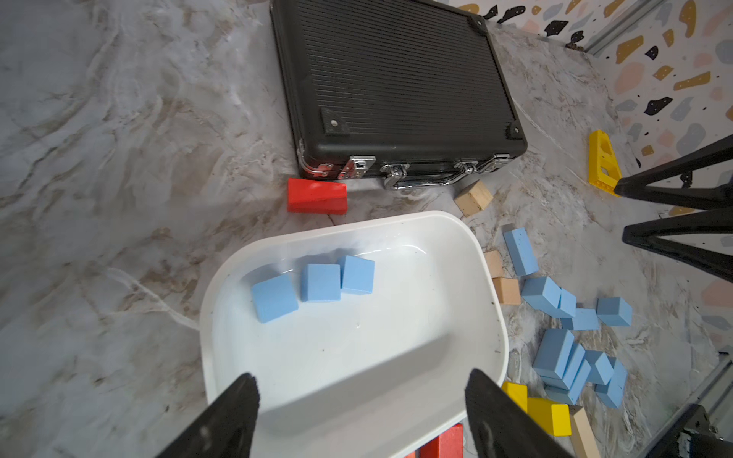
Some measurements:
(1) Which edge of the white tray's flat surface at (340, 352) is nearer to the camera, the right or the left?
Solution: Left.
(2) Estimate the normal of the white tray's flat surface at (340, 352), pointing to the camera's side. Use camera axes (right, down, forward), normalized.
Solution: [0.39, -0.26, -0.88]
